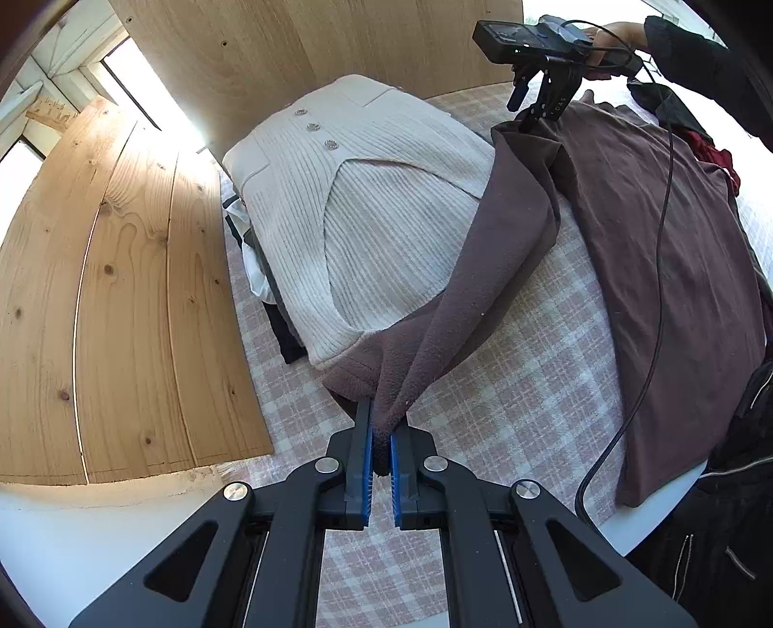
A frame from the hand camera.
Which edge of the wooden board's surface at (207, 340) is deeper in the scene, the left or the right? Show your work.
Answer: Normal (right, down, forward): (0.84, -0.50, -0.22)
Result: Right
